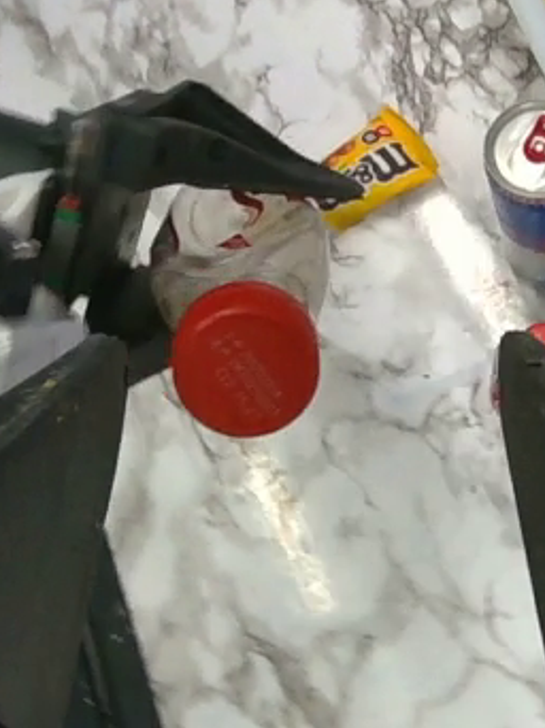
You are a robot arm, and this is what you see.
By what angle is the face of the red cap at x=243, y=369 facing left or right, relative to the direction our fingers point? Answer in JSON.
{"direction": "right", "degrees": 12}
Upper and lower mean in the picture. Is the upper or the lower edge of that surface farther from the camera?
Lower
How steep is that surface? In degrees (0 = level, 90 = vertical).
44 deg
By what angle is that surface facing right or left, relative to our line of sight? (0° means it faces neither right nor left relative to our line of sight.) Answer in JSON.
{"direction": "right", "degrees": 4}
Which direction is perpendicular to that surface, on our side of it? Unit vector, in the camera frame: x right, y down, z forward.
(0.09, 0.39, -0.92)
